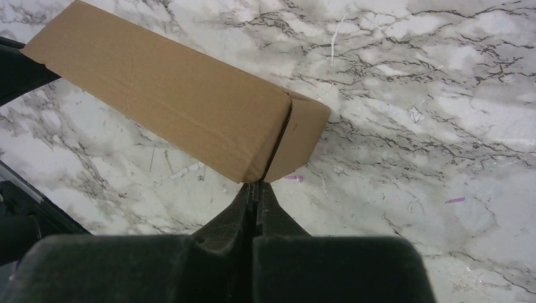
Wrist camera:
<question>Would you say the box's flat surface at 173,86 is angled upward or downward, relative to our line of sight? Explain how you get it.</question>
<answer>Normal (right, down, forward): (-0.21, -0.27, -0.94)
Result: Up.</answer>
